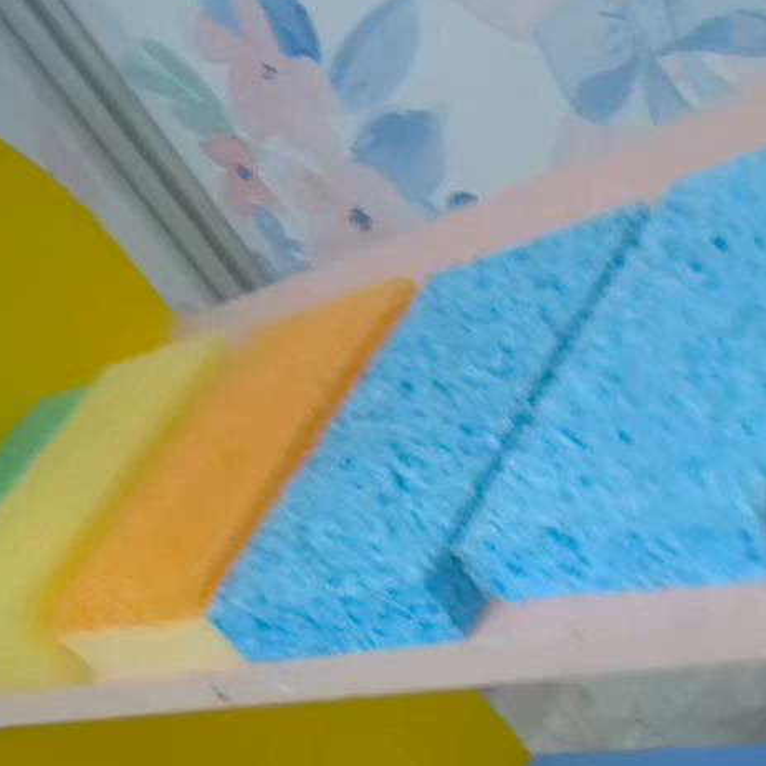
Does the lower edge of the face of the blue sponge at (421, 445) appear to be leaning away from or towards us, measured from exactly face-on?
towards

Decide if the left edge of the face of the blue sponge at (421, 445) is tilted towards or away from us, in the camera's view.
away

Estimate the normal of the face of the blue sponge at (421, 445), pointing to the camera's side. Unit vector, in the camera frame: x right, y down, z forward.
[-0.58, -0.75, -0.32]

